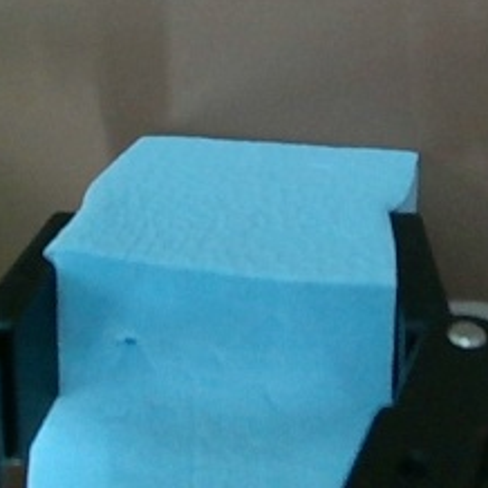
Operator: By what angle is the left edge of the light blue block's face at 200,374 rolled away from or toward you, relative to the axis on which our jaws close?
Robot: 11 degrees away from me
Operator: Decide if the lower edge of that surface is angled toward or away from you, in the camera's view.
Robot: Away from me
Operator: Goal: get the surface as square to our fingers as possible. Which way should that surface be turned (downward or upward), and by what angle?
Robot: Turn it 2 degrees downward
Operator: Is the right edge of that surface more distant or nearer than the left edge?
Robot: Nearer
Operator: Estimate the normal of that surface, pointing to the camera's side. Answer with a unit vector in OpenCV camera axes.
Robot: (-0.23, 0.36, -0.90)
